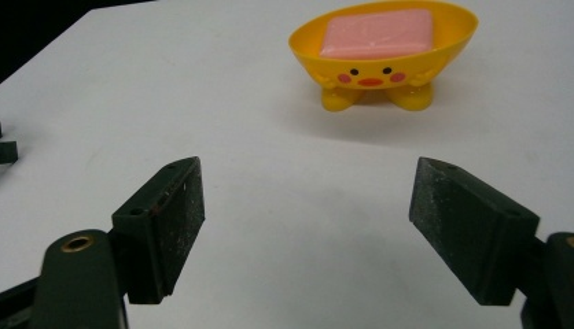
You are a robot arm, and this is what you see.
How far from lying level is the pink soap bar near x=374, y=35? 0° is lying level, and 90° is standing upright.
1 deg
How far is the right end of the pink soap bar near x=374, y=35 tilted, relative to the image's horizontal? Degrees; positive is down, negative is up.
-3
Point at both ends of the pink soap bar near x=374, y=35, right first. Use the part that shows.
x=433, y=32 and x=320, y=38
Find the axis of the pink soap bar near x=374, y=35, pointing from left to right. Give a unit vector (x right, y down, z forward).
x=0.93, y=0.10, z=-0.34
